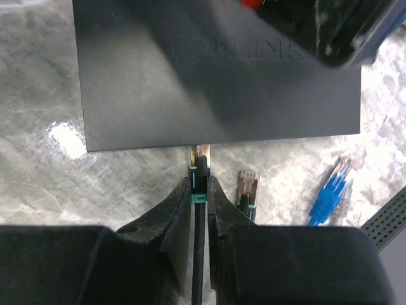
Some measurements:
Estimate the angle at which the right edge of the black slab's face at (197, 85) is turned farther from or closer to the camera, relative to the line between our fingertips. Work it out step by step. Normal (right, down, forward): x=0.18, y=0.17, z=-0.97
Line between the fingertips: x=1.00, y=0.00, z=-0.03
Result: Farther by 12°
